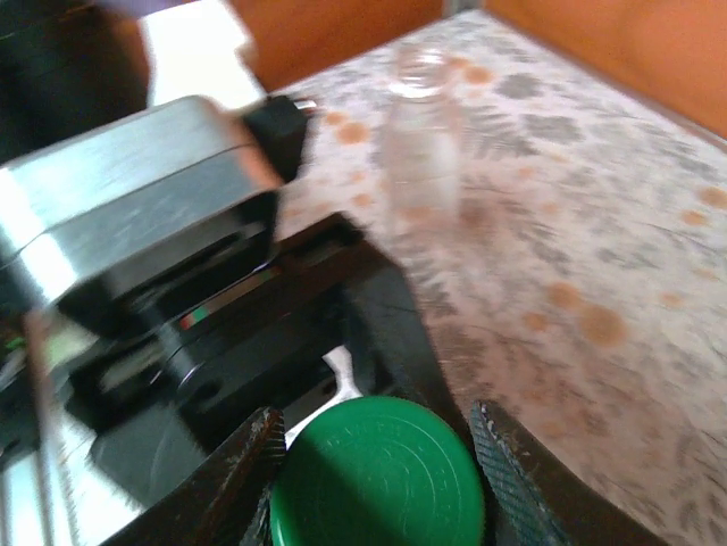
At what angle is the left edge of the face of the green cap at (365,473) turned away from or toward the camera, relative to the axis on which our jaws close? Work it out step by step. Normal (right, down, forward): [0.02, -0.43, -0.90]
Line between the fingertips: [1.00, -0.02, -0.02]
Result: 2 deg toward
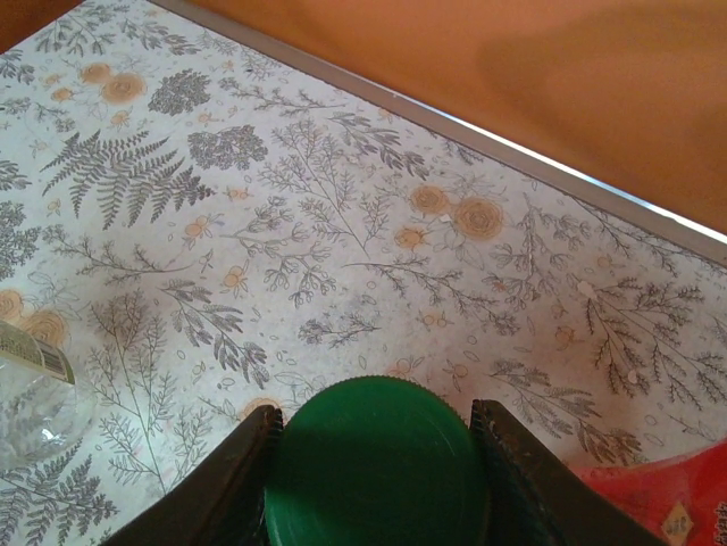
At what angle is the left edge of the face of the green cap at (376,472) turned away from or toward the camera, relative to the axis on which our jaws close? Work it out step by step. Normal (right, down, forward): [-0.11, -0.35, -0.93]
Line between the fingertips: [1.00, -0.02, -0.02]
Result: 5 deg away
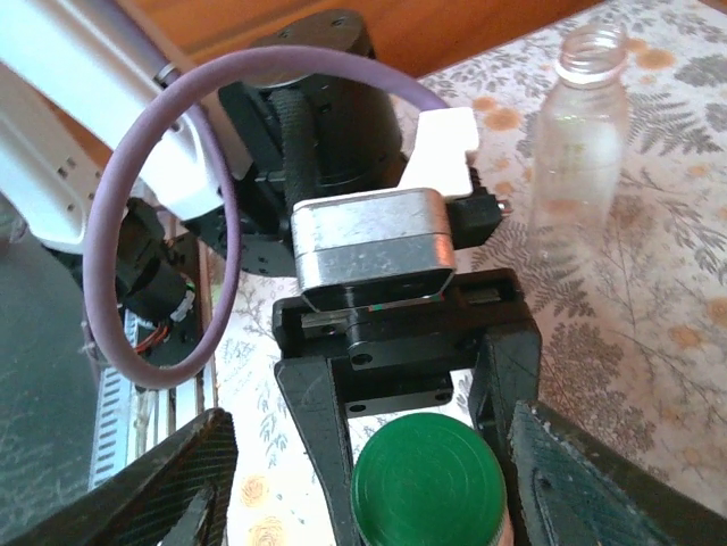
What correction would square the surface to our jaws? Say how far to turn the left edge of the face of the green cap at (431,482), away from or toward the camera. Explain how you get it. Normal (right, down, forward): [-0.16, -0.47, -0.87]
Line between the fingertips: [1.00, -0.02, -0.02]
Result: Turn it 8 deg toward the camera
